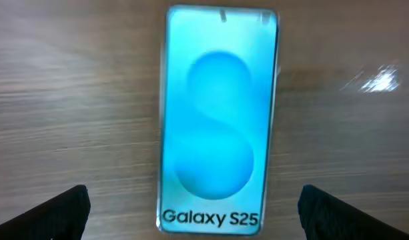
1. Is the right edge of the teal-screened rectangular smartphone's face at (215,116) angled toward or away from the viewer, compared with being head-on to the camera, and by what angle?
7° away from the viewer
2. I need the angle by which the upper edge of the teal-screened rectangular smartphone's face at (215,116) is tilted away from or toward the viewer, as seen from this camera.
4° toward the viewer
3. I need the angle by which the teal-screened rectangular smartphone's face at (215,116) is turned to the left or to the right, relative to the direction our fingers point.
2° to the right
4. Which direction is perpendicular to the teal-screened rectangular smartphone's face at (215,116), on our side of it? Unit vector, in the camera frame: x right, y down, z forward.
(0.07, 0.08, -0.99)
